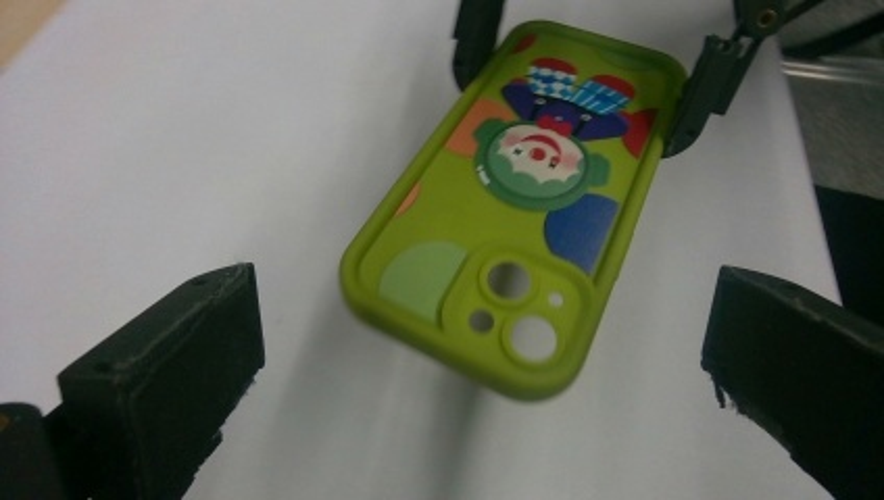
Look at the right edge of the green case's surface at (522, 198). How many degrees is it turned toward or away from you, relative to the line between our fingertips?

0 degrees.

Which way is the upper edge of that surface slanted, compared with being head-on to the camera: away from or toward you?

Away.

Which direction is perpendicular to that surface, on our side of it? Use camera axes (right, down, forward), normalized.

(-0.01, -0.51, -0.86)

